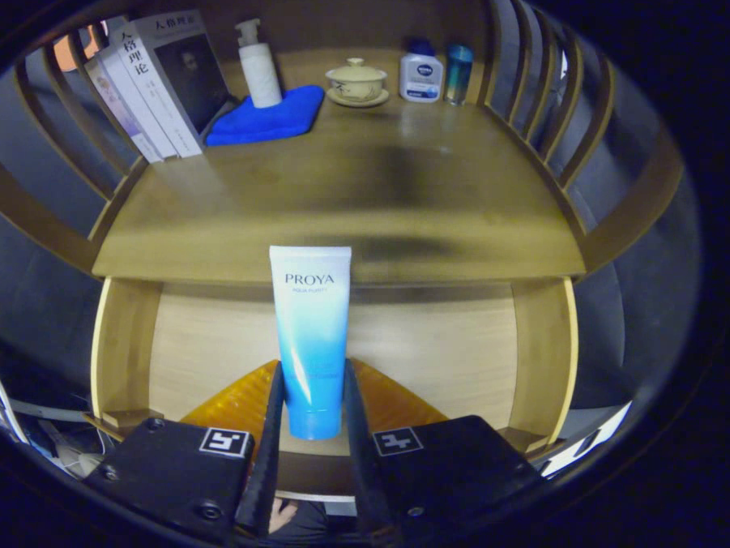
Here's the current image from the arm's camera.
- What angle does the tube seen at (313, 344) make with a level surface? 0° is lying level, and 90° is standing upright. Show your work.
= Ends: lower (314, 439); upper (313, 245)
Axis, upper to lower (right, down, forward): (-0.02, 0.99, 0.12)
Up: (0.05, -0.38, -0.92)
Result: 29°
